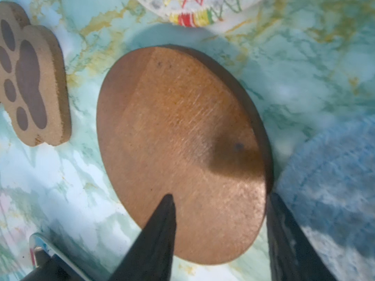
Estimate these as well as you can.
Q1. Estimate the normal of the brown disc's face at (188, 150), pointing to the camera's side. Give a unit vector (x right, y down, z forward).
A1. x=-0.58, y=0.39, z=-0.71

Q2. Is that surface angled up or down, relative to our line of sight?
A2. down

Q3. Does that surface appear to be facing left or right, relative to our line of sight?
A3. left

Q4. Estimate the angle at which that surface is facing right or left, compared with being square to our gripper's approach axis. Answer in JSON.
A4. {"direction": "left", "degrees": 30}

